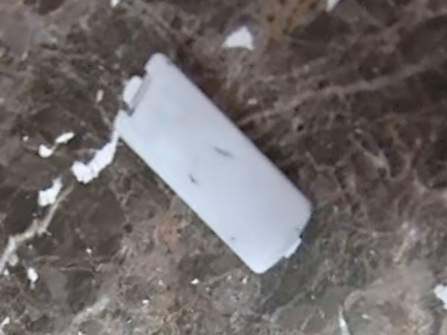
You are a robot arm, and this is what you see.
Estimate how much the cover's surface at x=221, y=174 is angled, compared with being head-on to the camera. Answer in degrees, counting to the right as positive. -19
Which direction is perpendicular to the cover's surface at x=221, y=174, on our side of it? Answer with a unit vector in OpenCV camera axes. x=-0.32, y=0.07, z=-0.94
